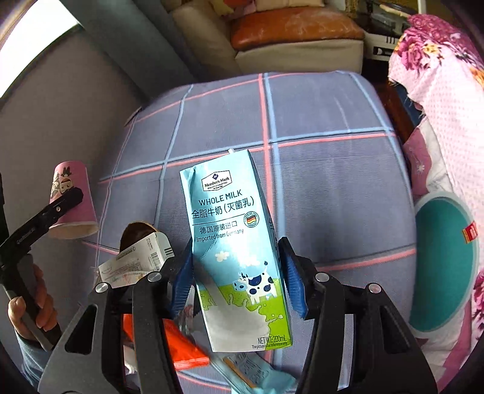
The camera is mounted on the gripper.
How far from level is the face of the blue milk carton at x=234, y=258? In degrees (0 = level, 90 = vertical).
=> 9°
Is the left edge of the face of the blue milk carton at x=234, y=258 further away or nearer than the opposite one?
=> further away
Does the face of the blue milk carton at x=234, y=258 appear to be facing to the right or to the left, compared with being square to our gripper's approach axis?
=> to the left
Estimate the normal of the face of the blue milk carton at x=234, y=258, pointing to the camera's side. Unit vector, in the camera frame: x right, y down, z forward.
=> [-0.20, -0.26, -0.94]
